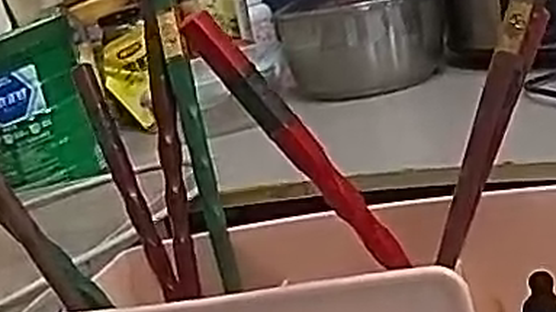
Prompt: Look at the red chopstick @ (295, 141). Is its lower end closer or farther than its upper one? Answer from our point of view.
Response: Farther.

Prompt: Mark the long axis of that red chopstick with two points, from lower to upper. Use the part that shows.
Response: (404, 270) and (186, 15)

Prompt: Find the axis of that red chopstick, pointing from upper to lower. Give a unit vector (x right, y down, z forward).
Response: x=0.63, y=0.74, z=0.22

